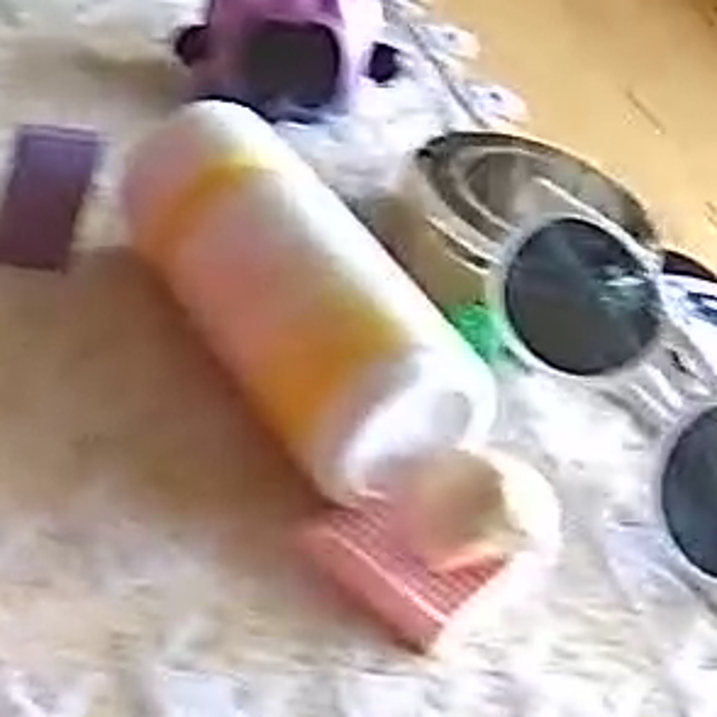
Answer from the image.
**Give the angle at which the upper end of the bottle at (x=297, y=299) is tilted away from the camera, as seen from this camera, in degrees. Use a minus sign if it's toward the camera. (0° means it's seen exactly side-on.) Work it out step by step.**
Ends: upper (x=156, y=123); lower (x=435, y=477)
Axis, lower to upper (right, down, forward): x=-0.52, y=-0.66, z=0.54
Result: 36

